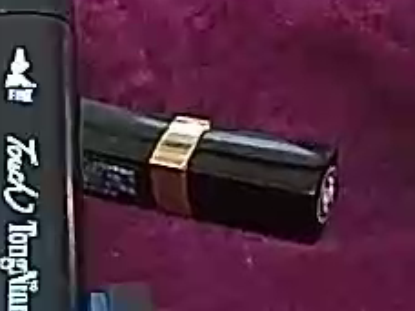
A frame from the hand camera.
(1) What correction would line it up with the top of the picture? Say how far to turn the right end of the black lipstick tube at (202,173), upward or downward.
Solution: Turn it 13° upward.
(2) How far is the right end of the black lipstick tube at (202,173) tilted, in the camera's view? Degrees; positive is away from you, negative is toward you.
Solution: -20
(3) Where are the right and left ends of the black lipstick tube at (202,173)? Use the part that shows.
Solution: (334,202) and (70,142)
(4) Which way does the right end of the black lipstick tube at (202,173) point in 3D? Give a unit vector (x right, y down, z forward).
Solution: (0.92, 0.20, -0.34)
